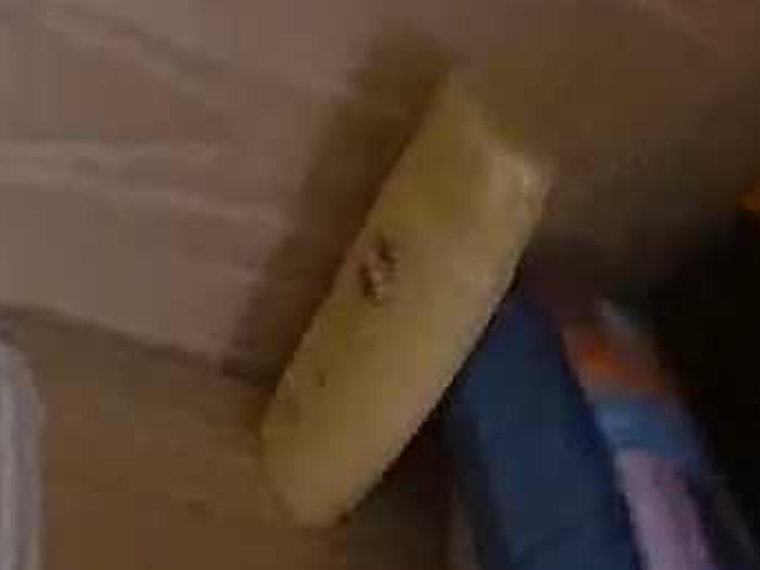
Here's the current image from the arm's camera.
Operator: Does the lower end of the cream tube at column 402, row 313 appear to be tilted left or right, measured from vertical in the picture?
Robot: left
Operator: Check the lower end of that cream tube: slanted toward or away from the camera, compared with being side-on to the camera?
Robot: away
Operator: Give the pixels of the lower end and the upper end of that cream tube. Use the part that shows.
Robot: column 283, row 513 and column 505, row 105
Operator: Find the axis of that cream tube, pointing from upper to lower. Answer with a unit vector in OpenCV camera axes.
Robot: x=-0.45, y=0.77, z=0.45
